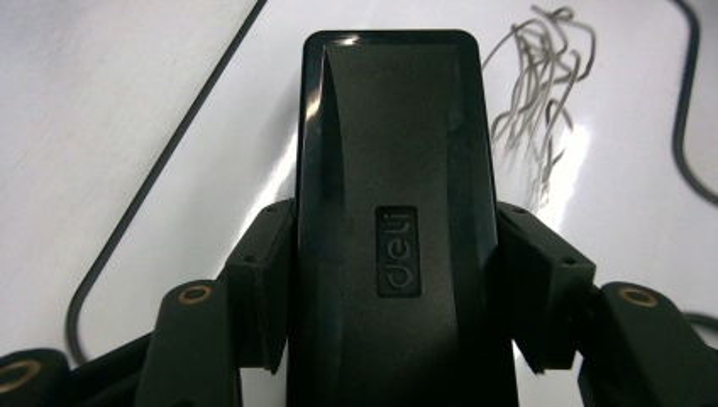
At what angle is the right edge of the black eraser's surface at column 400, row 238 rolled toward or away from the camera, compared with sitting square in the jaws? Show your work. Normal (right, down, forward): [0.01, -0.28, -0.96]
Line between the fingertips: [1.00, 0.00, 0.00]
Result: Away by 1°.
